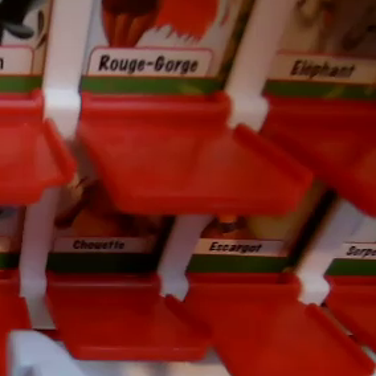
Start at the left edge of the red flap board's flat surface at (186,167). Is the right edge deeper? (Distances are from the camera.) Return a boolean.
true

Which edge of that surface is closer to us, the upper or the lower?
lower

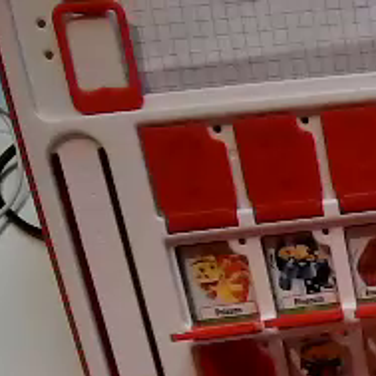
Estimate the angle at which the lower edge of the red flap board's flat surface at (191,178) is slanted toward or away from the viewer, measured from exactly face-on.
6° toward

